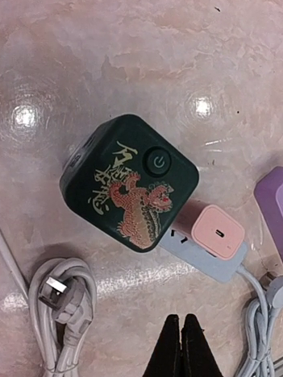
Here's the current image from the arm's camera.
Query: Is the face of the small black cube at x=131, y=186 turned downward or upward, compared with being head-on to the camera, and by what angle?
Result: Down by 6 deg
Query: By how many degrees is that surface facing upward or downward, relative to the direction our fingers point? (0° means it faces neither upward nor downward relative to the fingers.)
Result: Up by 19 deg
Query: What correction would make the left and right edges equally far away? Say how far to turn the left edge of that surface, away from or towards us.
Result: Turn it away from us by 17 deg
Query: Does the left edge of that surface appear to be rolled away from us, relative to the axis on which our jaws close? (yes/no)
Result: No
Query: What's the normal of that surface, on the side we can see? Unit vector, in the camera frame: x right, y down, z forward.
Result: [0.33, 0.11, -0.94]
